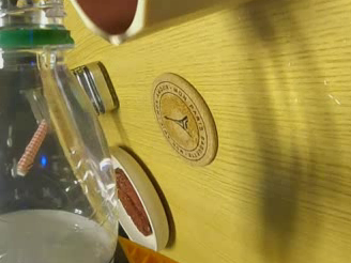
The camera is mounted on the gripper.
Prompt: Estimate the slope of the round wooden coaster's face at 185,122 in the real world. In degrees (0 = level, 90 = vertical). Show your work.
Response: Normal (right, down, forward): (-0.83, 0.36, -0.42)
Up: (-0.82, 0.36, -0.45)
Result: 2 degrees

